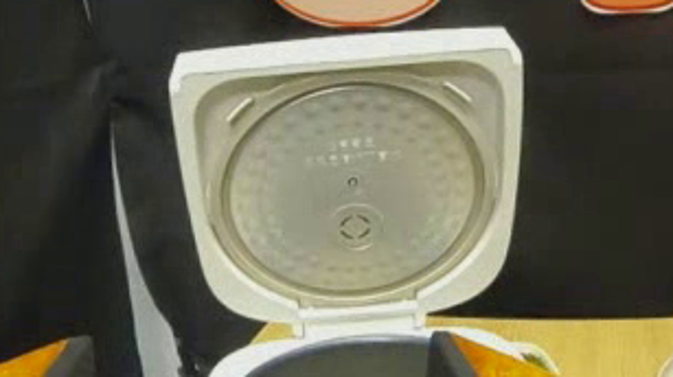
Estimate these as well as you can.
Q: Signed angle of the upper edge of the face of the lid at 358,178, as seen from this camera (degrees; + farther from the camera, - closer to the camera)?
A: -32
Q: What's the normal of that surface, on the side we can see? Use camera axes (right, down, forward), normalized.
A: [-0.02, 0.54, -0.84]
